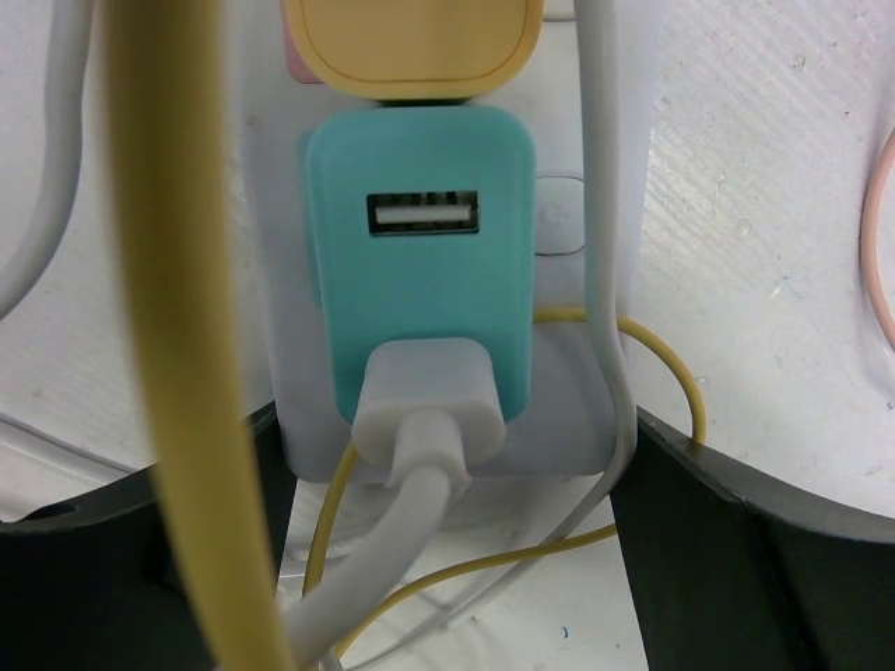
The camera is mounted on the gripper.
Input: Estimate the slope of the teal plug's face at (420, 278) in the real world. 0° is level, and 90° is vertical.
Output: 2°.
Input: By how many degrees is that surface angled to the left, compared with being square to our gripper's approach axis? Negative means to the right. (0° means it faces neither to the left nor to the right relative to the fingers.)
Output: -3
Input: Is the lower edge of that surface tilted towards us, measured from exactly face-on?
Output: No.
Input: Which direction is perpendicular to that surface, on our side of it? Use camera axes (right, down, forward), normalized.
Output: (0.02, 0.32, -0.95)
